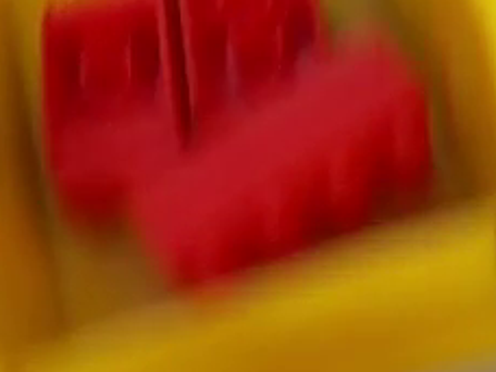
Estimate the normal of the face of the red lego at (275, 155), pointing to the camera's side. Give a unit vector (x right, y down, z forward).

(-0.23, -0.39, -0.89)

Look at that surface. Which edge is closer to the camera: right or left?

Right.

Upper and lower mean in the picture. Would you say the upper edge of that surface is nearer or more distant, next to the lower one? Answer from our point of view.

More distant.

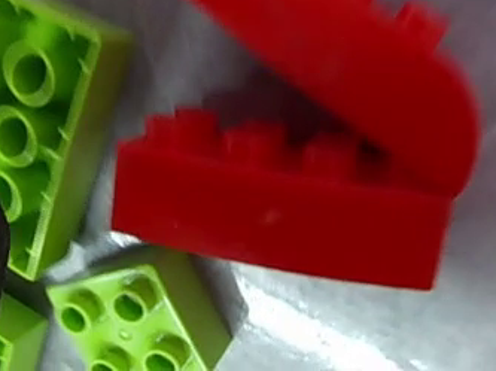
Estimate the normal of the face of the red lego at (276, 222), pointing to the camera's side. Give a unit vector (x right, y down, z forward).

(-0.24, 0.23, -0.94)

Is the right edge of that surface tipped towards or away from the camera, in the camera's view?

Towards.

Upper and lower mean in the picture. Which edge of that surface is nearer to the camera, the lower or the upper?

Upper.

